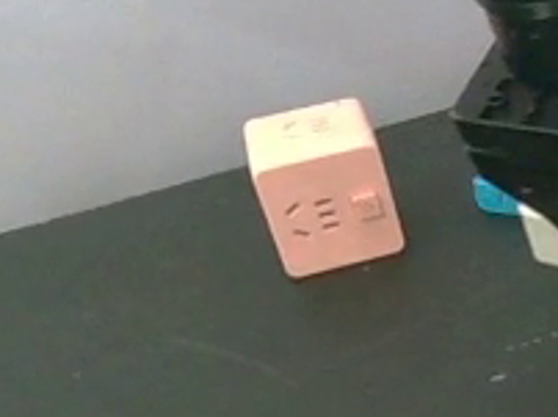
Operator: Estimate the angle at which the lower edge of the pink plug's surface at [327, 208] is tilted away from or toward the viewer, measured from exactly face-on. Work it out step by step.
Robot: Normal (right, down, forward): [0.06, 0.43, -0.90]
Result: 25° away
